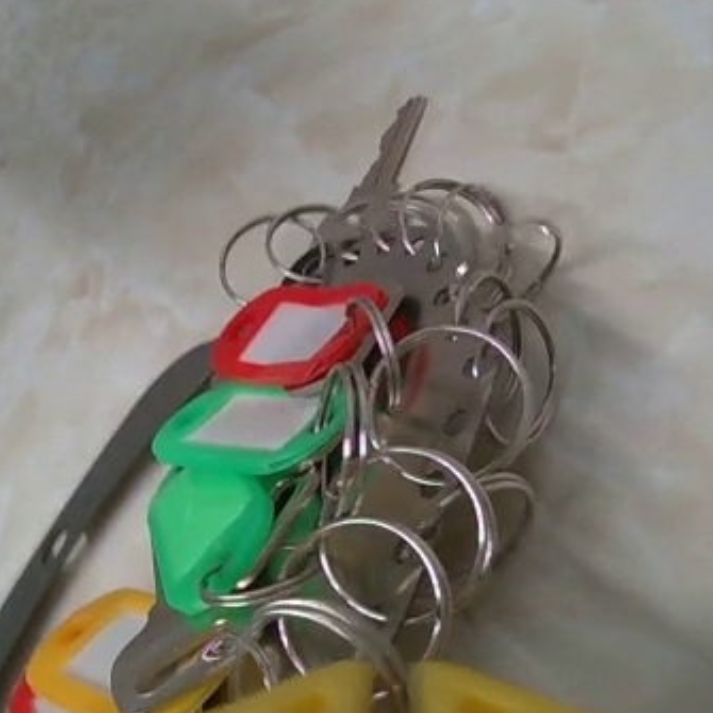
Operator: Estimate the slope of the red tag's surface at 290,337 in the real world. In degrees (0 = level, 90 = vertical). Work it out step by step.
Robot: Normal (right, down, forward): (-0.52, -0.66, -0.54)
Up: (-0.53, -0.51, -0.67)
Result: 11°
